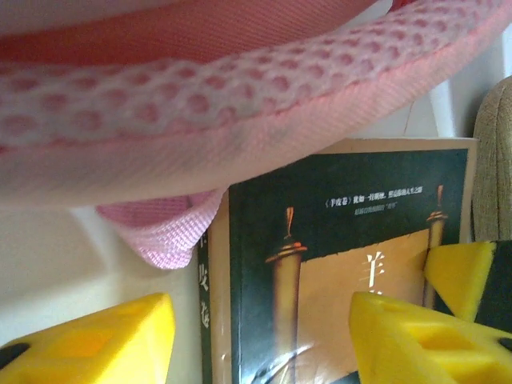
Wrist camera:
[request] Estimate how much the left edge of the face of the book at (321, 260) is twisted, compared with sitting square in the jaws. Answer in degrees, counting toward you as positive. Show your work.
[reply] Normal (right, down, forward): (0.49, 0.14, -0.86)
Line between the fingertips: (1.00, -0.02, -0.02)
Result: 30
